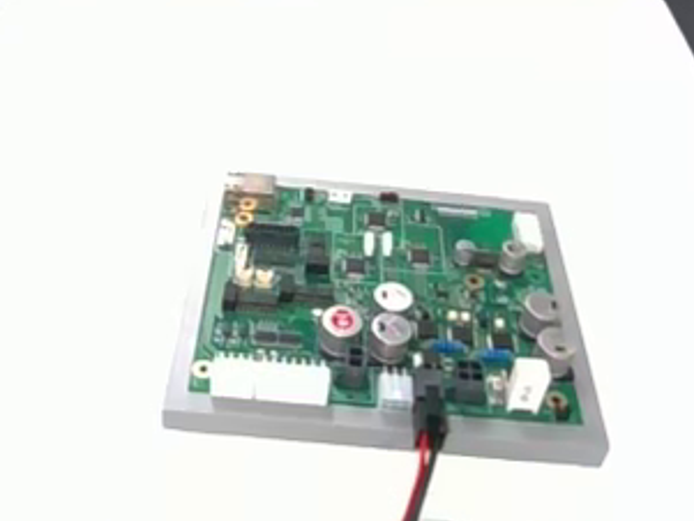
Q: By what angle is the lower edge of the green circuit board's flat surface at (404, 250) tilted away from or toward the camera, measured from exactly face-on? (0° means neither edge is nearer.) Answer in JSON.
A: {"direction": "toward", "degrees": 46}
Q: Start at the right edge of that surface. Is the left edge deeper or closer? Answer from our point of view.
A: Closer.
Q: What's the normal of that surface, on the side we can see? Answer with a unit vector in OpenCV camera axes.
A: [0.13, -0.70, -0.70]
